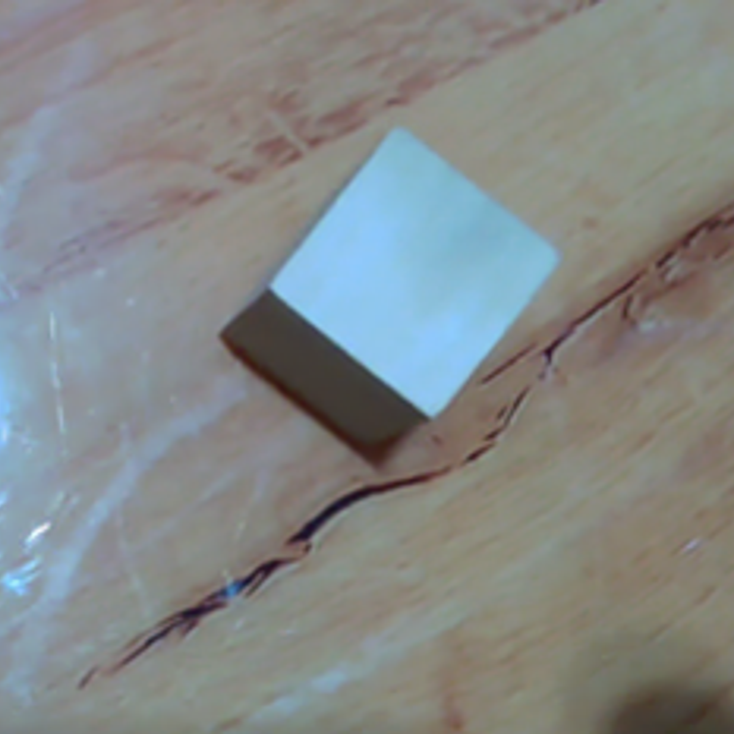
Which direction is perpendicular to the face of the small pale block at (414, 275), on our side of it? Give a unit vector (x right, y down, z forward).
(0.28, -0.14, -0.95)
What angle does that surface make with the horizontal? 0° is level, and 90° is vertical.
1 degree
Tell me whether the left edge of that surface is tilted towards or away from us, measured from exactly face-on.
Towards
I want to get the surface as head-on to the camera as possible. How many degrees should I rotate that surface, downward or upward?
Turn it 12 degrees down
